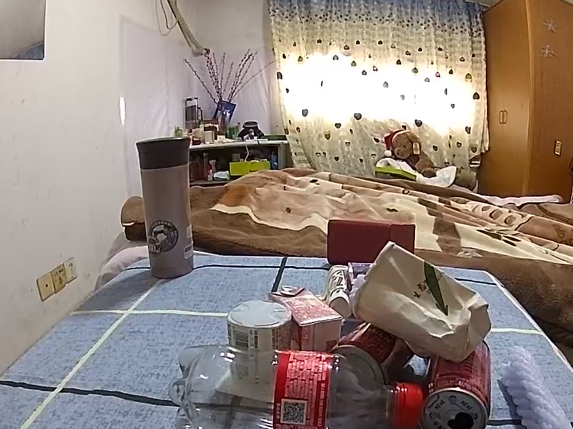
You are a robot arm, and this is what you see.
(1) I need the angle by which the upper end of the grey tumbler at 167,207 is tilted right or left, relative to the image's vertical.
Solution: left by 4°
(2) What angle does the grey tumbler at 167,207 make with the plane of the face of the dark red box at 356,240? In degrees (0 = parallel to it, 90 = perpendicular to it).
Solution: 5°
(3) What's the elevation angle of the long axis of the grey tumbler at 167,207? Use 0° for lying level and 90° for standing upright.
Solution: 89°
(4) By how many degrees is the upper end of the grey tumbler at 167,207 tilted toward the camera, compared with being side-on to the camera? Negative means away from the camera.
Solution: 9
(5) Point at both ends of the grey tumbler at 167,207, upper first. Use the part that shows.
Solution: 163,137 and 174,277
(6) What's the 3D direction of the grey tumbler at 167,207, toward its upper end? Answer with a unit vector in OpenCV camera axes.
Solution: (0.01, -0.98, -0.18)
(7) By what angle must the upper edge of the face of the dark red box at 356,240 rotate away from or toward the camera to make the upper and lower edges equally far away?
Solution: turn it away from the camera by 5°
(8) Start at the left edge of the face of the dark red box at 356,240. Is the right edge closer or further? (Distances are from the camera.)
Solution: closer
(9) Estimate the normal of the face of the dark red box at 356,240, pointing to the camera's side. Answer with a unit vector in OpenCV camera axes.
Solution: (-0.61, 0.04, -0.79)
